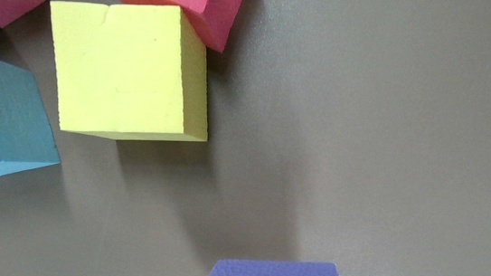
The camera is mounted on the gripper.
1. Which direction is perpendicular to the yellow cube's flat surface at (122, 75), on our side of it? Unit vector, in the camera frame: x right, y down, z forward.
[-0.10, -0.07, -0.99]
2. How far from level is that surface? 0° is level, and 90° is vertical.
0°
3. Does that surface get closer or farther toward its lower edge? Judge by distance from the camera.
closer
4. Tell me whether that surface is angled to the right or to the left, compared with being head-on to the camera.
to the left
